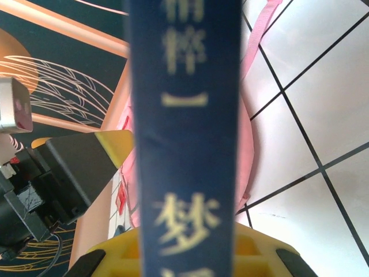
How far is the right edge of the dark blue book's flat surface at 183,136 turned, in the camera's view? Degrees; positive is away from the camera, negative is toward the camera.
0
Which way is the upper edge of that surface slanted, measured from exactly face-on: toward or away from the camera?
toward the camera
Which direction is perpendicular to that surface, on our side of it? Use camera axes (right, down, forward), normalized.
(0.01, 0.16, -0.99)
